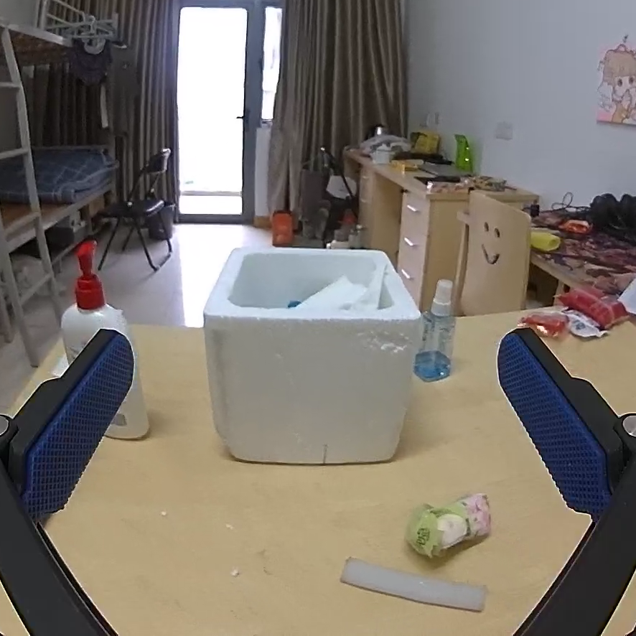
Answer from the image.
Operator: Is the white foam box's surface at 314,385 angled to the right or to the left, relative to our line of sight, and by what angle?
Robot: 3 deg to the right.
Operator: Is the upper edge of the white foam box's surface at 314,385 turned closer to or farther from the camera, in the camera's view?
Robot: Closer to the camera.
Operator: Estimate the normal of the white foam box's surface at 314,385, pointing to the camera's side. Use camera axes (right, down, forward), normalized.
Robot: (0.05, 0.45, -0.89)
